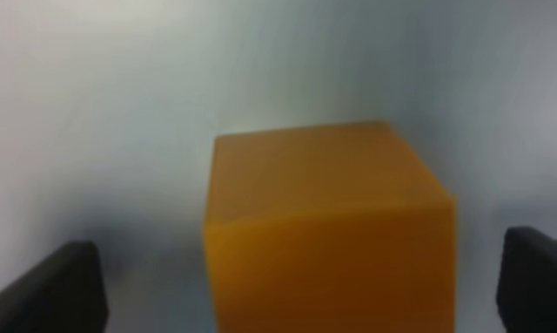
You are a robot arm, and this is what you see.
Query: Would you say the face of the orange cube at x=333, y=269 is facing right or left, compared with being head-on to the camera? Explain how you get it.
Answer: Normal (right, down, forward): [0.10, 0.36, -0.93]
Result: Right
